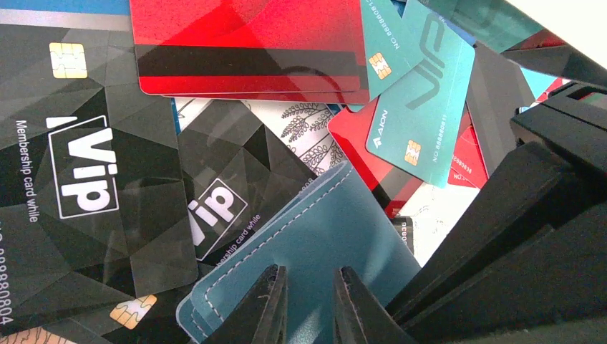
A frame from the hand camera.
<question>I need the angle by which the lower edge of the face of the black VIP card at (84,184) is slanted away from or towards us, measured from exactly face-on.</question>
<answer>towards by 4°</answer>
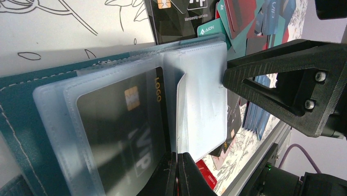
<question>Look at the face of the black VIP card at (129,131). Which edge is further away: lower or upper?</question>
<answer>lower</answer>
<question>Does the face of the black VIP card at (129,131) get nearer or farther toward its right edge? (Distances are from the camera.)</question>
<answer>farther</answer>
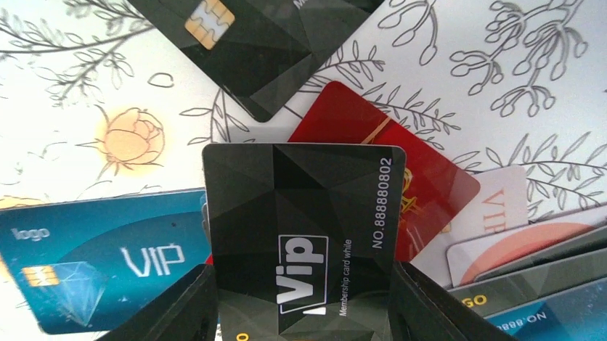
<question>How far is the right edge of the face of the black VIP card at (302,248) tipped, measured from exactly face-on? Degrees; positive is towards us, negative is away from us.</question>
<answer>2</answer>
